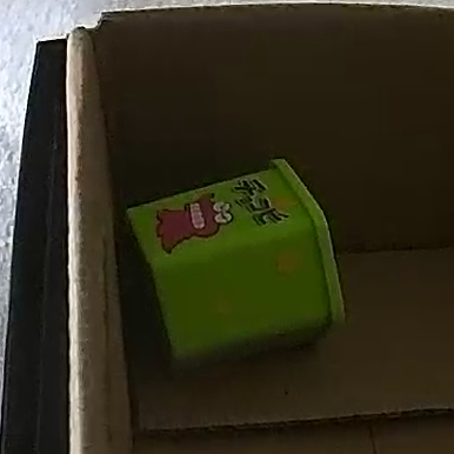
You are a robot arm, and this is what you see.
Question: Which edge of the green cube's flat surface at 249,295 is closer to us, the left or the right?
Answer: Left

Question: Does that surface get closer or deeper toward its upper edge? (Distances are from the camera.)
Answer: Closer

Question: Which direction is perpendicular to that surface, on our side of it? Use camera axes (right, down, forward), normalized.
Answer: (0.23, 0.26, -0.94)

